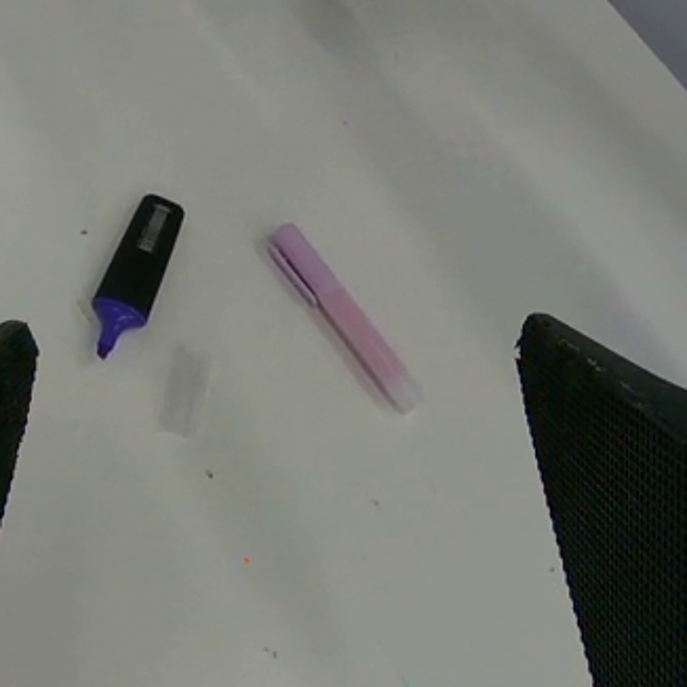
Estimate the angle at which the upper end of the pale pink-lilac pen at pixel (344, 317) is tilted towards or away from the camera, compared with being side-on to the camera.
2° away from the camera
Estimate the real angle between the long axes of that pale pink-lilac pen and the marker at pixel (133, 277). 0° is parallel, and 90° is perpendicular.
59°
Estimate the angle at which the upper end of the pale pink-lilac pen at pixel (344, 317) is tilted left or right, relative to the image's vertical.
39° left
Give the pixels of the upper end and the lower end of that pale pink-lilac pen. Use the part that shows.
(274, 231) and (417, 406)
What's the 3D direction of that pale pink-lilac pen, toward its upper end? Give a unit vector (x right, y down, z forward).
[-0.63, -0.78, 0.02]
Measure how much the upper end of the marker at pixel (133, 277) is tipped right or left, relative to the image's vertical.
24° right
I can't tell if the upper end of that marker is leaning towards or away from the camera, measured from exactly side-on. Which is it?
away from the camera
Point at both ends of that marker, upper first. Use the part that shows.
(168, 200) and (97, 356)
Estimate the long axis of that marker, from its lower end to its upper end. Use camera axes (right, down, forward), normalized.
[0.18, -0.81, 0.56]
